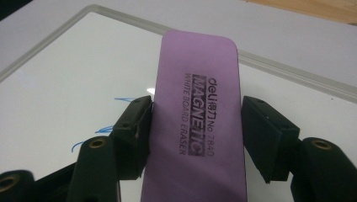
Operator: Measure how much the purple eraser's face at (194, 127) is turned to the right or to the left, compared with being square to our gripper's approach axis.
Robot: To the right by 1°
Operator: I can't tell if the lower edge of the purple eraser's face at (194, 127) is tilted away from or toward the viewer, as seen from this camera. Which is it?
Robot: Toward the viewer
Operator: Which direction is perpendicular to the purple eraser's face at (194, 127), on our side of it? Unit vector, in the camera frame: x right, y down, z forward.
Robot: [0.02, -0.35, -0.93]
